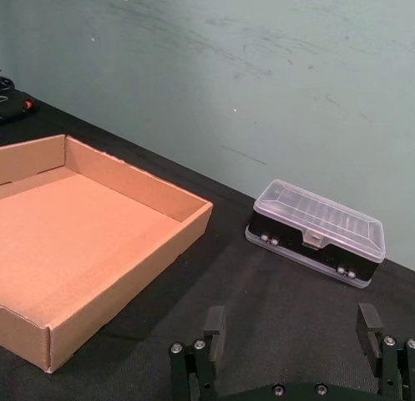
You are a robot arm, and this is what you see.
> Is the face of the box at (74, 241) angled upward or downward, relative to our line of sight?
up
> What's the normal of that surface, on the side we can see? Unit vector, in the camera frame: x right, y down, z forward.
(0.22, -0.83, -0.50)
